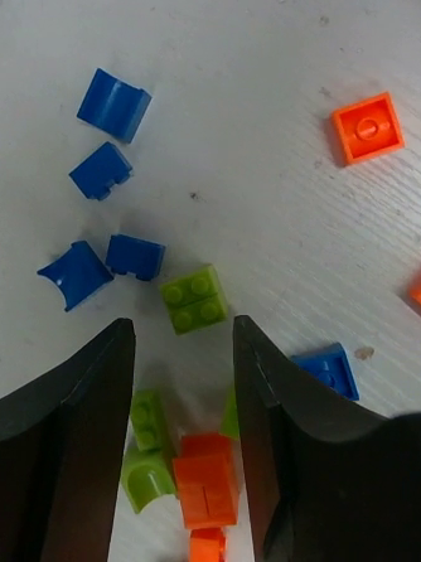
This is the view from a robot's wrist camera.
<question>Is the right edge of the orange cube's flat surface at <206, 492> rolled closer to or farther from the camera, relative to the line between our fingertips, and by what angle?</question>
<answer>closer by 7 degrees</answer>
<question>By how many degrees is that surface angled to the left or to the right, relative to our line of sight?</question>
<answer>left by 8 degrees</answer>
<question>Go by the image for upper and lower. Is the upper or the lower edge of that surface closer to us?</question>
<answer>upper</answer>
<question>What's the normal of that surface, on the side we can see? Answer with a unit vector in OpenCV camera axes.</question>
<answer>x=-0.12, y=0.12, z=-0.99</answer>
